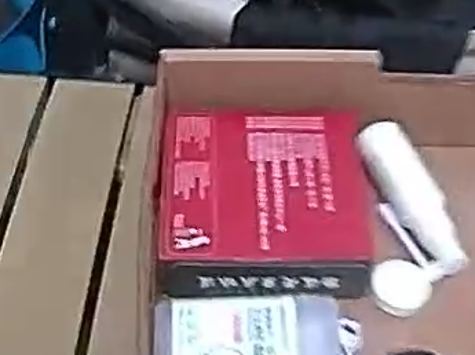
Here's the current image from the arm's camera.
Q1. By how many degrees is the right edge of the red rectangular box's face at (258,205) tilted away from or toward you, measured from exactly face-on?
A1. Away from me by 5 degrees

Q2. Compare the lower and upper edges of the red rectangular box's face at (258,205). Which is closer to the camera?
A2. The lower edge

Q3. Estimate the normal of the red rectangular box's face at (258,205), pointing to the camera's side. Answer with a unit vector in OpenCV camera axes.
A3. [0.05, -0.66, -0.75]

